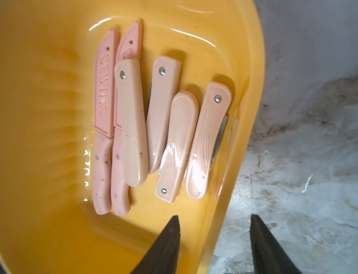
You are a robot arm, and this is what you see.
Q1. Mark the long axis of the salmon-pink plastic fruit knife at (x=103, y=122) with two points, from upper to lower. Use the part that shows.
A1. (x=106, y=25) and (x=100, y=214)

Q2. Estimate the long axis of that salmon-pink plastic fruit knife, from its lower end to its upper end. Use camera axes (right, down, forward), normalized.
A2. x=0.14, y=-0.95, z=-0.27

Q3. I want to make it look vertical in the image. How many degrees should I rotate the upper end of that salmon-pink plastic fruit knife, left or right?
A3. turn it left by 2 deg

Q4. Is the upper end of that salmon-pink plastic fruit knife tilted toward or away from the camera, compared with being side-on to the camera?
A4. toward the camera

